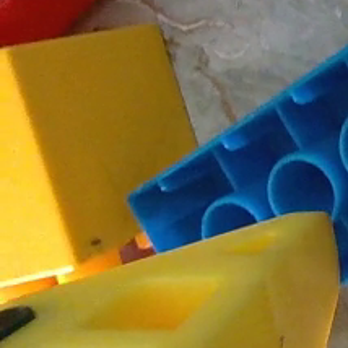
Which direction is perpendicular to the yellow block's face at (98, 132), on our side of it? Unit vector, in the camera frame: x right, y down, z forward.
(0.66, -0.16, -0.73)
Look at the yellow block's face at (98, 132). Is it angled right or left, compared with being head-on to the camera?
right
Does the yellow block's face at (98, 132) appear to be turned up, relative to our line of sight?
yes
